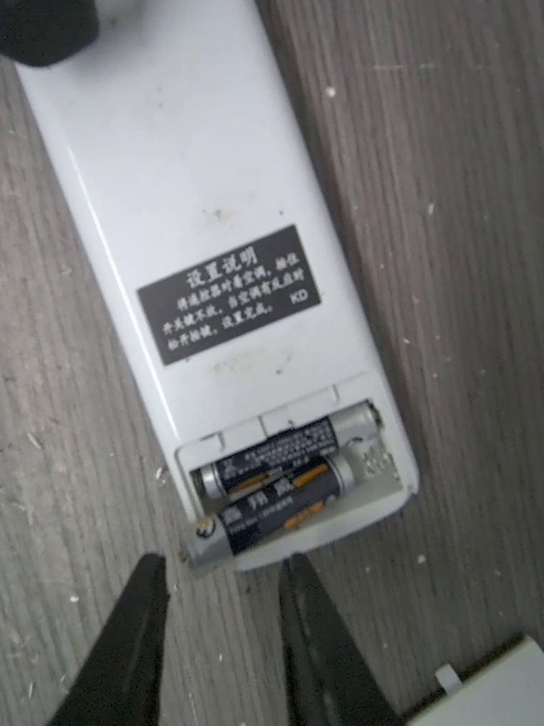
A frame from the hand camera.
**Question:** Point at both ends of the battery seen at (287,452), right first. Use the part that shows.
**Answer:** (376,412) and (197,493)

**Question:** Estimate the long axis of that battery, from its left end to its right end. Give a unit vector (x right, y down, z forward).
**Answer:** x=0.92, y=-0.39, z=0.03

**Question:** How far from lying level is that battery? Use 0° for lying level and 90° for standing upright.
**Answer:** 2 deg

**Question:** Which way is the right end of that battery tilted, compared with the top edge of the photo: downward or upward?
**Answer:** upward

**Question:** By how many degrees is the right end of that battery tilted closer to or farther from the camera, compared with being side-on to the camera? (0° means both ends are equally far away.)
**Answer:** 0 deg

